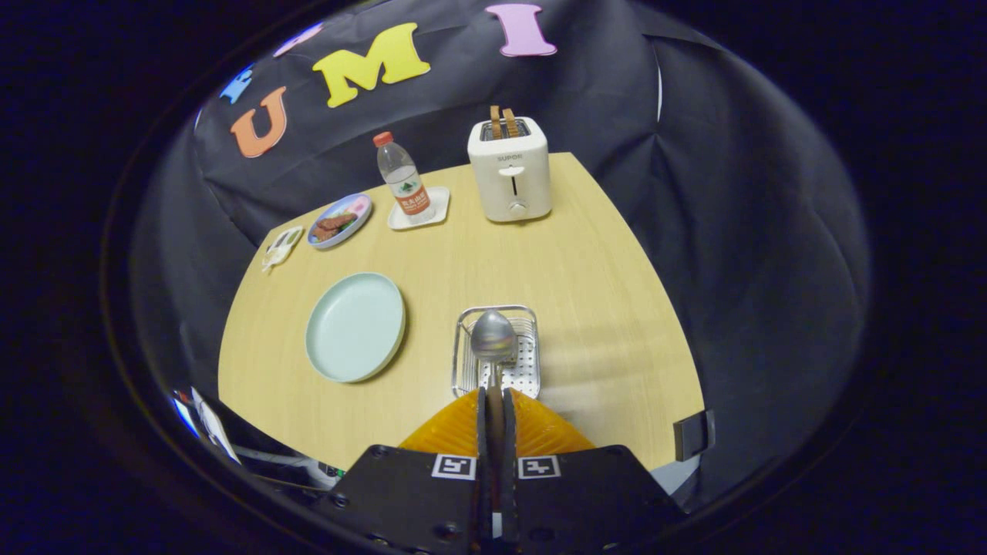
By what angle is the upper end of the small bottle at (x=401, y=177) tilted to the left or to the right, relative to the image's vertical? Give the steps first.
Ends: upper (x=380, y=133); lower (x=425, y=221)
Result: Left by 28°.
